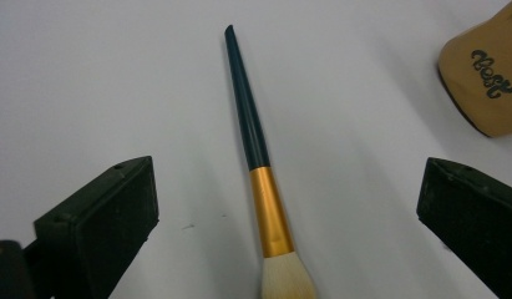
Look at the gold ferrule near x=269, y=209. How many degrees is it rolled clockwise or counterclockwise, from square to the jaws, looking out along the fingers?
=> Counterclockwise by 15 degrees.
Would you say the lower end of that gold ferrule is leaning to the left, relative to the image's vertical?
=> No.
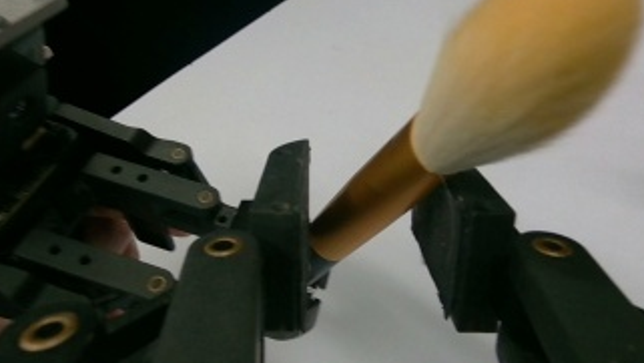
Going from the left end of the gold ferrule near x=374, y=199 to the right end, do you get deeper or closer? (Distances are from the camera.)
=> Closer.
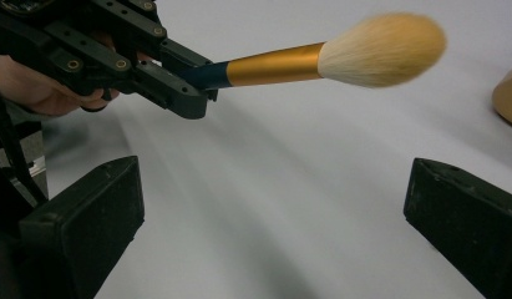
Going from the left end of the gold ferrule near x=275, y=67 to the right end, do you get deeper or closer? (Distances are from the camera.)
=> Closer.
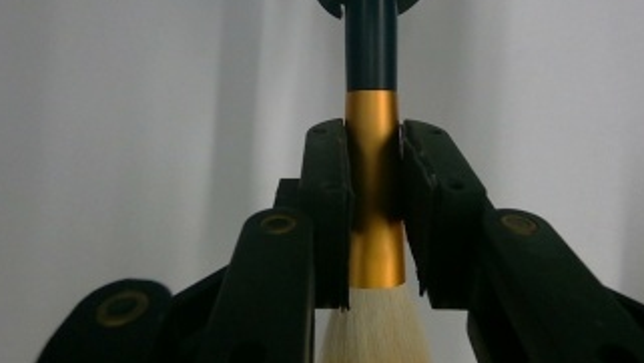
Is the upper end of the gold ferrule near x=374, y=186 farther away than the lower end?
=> No.
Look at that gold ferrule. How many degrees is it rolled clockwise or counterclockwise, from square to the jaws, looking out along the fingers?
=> Counterclockwise by 2 degrees.
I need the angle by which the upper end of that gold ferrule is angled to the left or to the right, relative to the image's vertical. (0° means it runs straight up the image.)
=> To the left by 1 degree.
